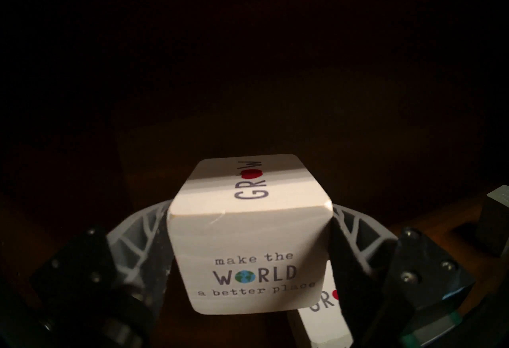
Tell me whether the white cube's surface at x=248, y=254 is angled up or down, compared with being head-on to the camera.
Down.
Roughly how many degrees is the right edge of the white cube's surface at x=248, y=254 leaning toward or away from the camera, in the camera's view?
Away by 2°.
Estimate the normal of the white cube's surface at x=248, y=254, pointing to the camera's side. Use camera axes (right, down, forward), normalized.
x=0.06, y=0.40, z=-0.92
